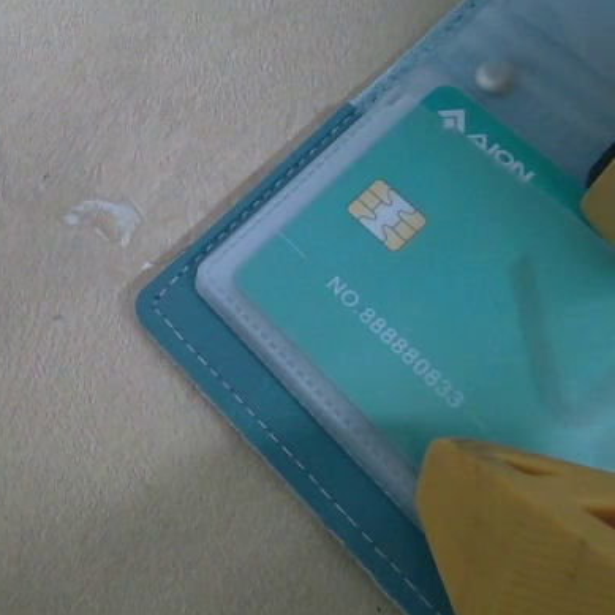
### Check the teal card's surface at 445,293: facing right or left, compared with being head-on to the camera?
right

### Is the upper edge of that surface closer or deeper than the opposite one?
deeper

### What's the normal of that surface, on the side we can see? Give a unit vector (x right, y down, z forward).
x=0.13, y=-0.15, z=-0.98

